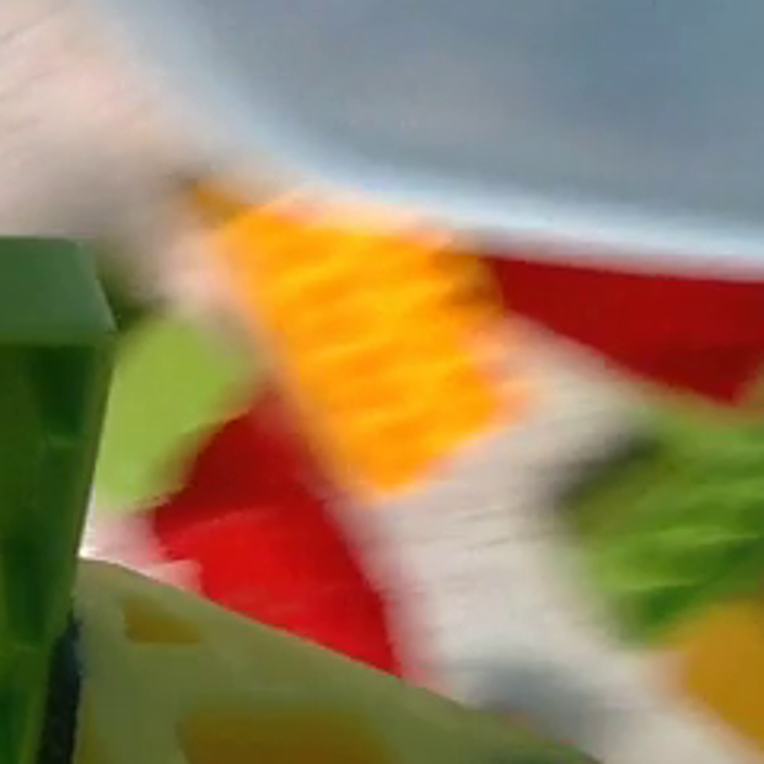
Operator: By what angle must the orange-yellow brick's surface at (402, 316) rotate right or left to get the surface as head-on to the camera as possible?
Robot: turn it left by 37 degrees
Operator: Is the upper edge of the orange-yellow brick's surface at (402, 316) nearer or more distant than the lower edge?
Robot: nearer
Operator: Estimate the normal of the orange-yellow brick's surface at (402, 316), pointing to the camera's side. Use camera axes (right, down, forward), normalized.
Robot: [0.55, 0.40, -0.74]
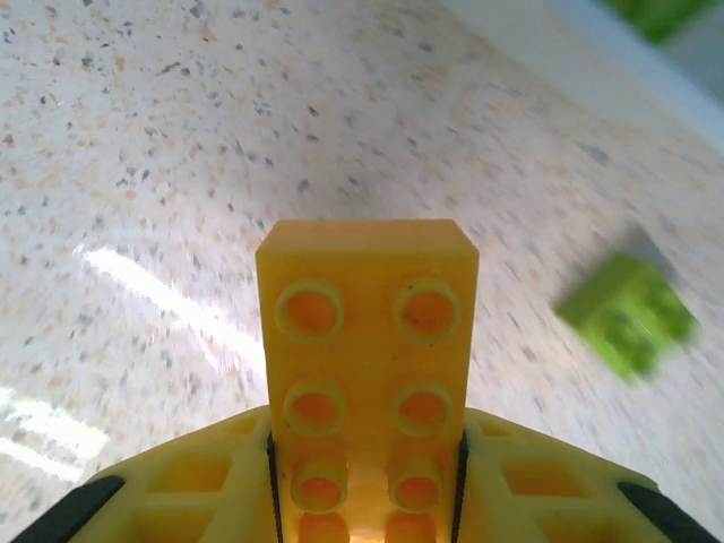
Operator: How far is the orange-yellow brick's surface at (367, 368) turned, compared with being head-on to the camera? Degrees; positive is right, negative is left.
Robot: -1
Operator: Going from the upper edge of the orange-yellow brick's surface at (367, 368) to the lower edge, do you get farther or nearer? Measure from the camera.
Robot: farther
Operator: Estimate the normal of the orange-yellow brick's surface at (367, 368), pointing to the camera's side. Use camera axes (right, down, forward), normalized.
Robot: [-0.03, 0.30, -0.95]
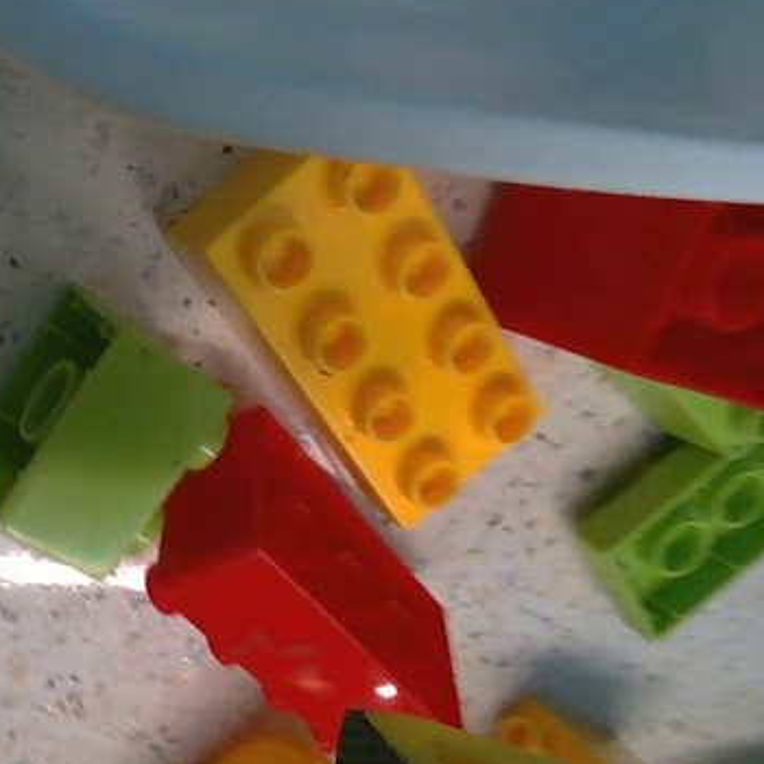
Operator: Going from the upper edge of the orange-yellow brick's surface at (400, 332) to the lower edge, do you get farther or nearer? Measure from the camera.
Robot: farther
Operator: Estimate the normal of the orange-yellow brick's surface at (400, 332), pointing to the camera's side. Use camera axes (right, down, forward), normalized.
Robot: [0.51, 0.30, -0.81]
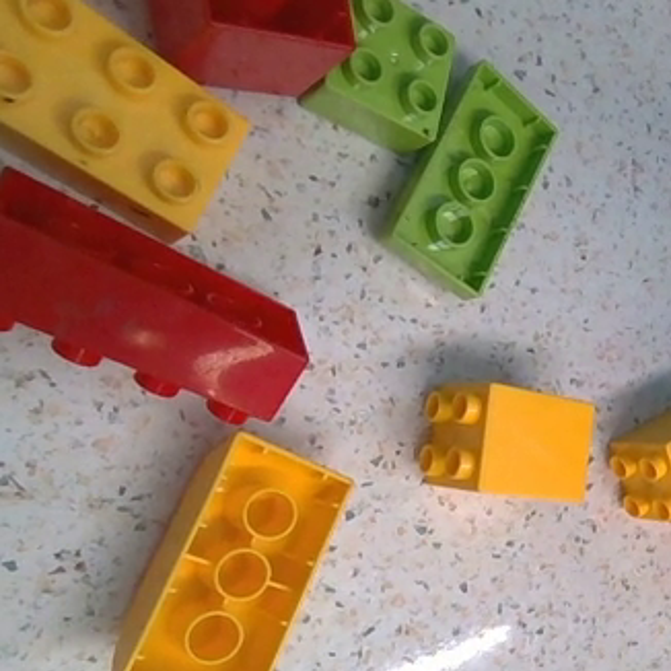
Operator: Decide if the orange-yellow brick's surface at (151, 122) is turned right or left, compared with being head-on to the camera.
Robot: right
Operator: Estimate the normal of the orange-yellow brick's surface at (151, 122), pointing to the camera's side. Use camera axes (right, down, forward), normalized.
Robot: [0.37, -0.07, -0.93]
